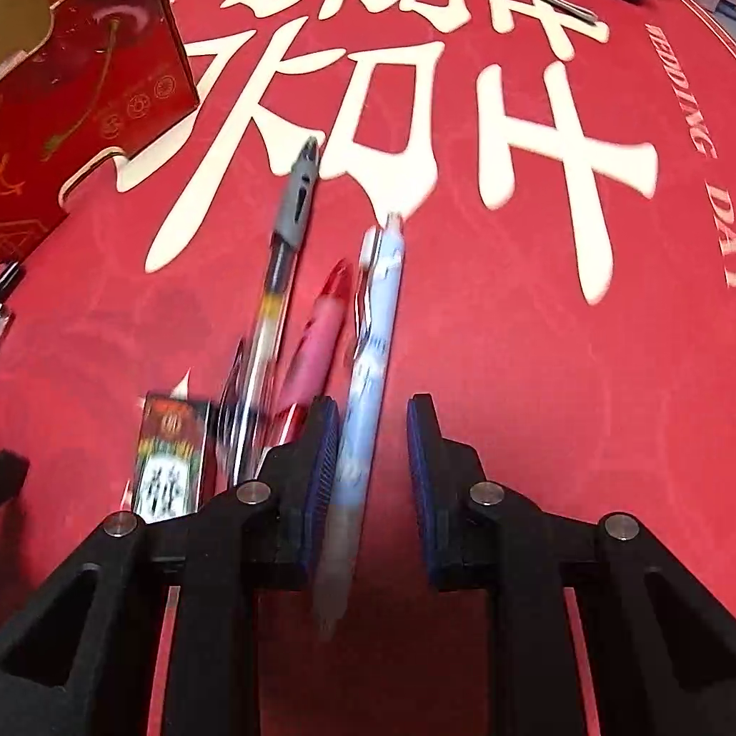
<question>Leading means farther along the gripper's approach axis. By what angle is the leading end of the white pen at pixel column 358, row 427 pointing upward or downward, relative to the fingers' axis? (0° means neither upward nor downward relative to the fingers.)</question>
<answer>Up by 53°</answer>
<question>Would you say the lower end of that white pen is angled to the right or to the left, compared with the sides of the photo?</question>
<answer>Left</answer>
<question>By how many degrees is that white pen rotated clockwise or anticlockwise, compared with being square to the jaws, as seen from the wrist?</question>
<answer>Clockwise by 10°</answer>
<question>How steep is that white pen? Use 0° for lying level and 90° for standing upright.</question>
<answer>4°</answer>
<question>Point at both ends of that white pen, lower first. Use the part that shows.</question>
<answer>column 326, row 638 and column 390, row 213</answer>
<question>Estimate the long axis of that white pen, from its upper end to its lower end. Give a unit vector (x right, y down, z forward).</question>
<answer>[-0.14, 0.96, -0.22]</answer>
